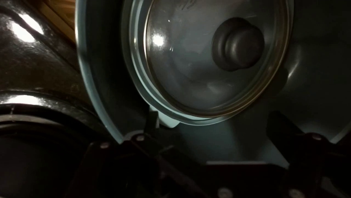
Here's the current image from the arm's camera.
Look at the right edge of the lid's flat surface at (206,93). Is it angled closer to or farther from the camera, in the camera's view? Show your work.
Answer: Normal (right, down, forward): (0.29, 0.43, -0.86)
Result: farther
